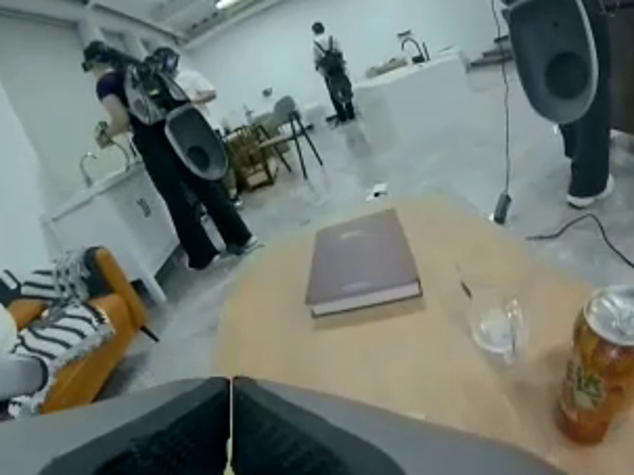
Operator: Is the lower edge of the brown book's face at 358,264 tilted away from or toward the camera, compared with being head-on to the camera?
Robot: Toward.
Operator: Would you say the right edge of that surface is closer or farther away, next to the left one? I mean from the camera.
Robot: Closer.
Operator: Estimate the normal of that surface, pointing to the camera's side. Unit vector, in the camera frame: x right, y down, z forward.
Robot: (-0.33, -0.84, -0.43)
